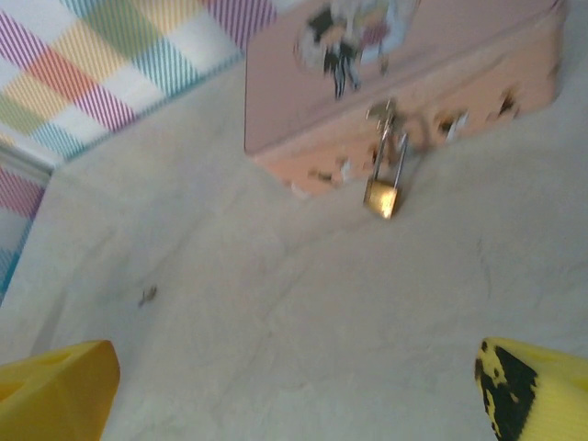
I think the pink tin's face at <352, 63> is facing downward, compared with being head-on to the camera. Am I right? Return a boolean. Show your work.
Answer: Normal (right, down, forward): x=-0.53, y=-0.40, z=-0.75
Result: False
